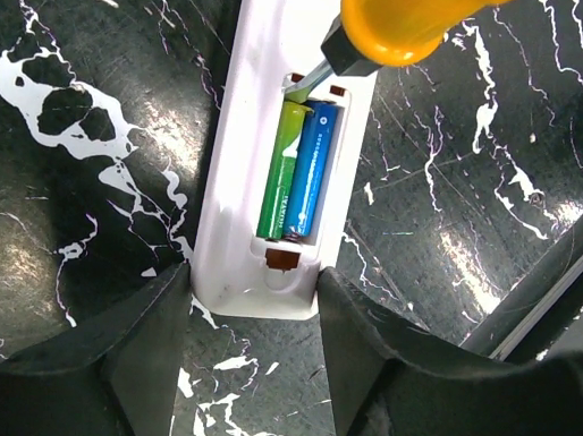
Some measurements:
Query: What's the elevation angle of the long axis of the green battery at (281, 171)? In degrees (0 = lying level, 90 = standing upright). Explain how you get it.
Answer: Ends: upper (295, 102); lower (267, 238)
Axis, lower to upper (right, down, forward): (0.21, -0.96, -0.16)
Up: (0.40, 0.17, -0.90)
Result: 3 deg
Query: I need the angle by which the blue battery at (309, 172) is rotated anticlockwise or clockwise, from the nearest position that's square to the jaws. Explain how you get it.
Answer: Ends: upper (326, 102); lower (293, 239)
Axis, lower to upper (right, down, forward): (0.23, -0.97, -0.12)
Fingers: (-0.04, -0.76, 0.65)
Result: clockwise by 16 deg
